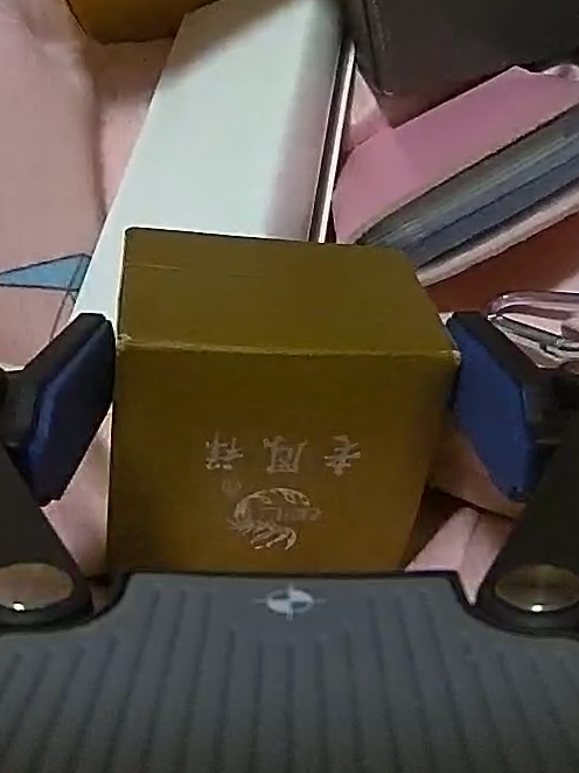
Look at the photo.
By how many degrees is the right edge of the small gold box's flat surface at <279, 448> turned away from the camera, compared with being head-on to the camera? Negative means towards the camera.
5

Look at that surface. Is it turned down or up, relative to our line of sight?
Down

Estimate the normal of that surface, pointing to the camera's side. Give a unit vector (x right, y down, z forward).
(0.08, 0.55, -0.83)

